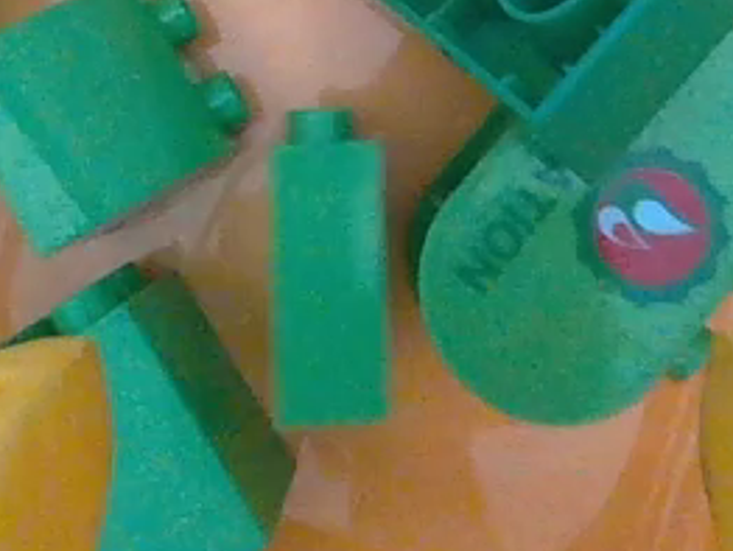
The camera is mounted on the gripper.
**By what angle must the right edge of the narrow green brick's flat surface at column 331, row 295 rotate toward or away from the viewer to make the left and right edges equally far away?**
Turn it away from the viewer by 6°.

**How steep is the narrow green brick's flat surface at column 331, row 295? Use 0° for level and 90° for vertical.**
3°.

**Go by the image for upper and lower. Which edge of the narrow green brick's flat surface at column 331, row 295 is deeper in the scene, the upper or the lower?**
Lower.

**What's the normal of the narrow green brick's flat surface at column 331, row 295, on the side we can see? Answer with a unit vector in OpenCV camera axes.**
x=-0.08, y=0.18, z=-0.98

